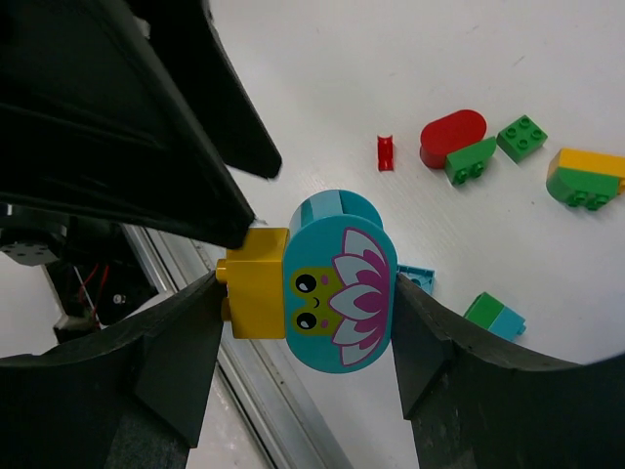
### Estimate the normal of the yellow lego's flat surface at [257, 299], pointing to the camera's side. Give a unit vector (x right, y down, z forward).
x=-0.02, y=0.38, z=-0.92

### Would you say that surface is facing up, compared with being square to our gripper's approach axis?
Yes.

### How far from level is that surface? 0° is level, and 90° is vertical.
40°.

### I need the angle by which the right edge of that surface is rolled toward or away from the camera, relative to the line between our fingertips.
0°.

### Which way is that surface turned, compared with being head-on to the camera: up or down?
Down.

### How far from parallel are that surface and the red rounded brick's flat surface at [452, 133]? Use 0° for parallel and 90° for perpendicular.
40°.

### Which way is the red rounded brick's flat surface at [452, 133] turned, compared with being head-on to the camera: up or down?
Up.

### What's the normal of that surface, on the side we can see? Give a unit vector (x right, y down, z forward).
x=-0.24, y=-0.26, z=-0.93

